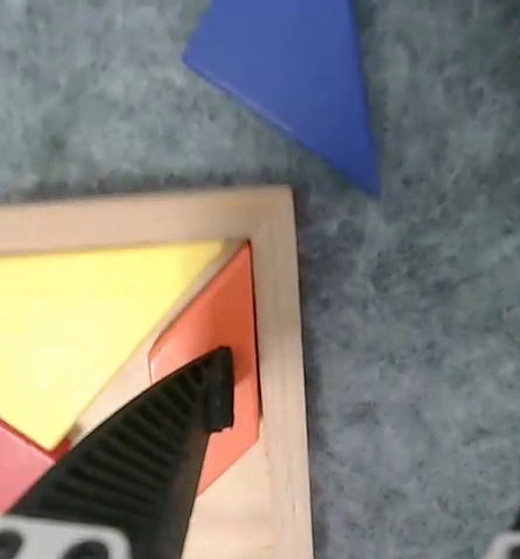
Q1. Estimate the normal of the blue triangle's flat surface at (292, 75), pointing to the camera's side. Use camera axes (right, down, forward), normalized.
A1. x=-0.03, y=0.35, z=-0.94

